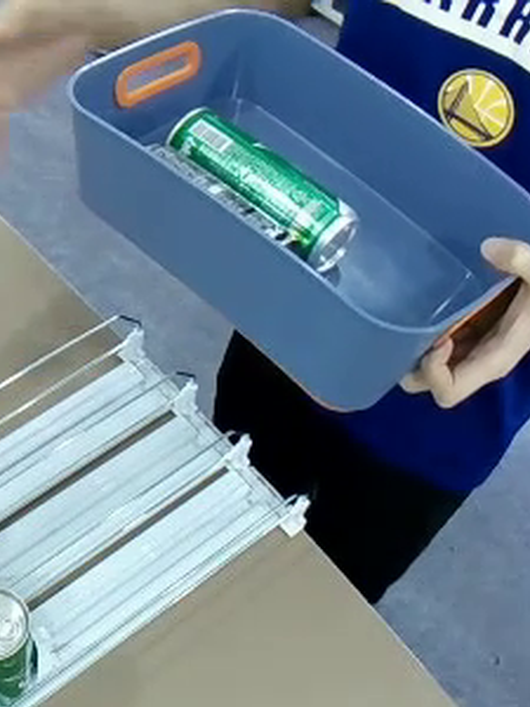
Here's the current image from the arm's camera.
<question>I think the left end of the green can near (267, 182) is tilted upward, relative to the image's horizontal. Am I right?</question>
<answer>yes</answer>
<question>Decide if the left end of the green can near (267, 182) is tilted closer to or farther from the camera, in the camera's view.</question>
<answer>farther from the camera</answer>
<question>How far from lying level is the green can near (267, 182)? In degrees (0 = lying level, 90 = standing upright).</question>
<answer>3°</answer>
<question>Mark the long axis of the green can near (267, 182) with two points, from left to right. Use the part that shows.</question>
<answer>(182, 118) and (349, 249)</answer>
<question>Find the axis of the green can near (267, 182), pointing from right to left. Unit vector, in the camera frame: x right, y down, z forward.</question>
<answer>(-0.71, -0.66, 0.24)</answer>
